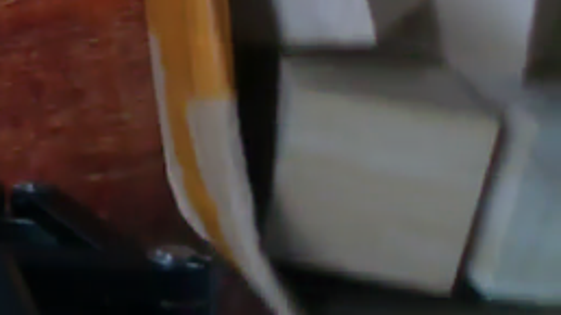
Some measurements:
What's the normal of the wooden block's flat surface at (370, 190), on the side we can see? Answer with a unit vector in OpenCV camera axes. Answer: (0.02, 0.38, -0.92)
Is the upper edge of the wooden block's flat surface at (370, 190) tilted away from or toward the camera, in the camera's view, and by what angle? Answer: 24° toward the camera
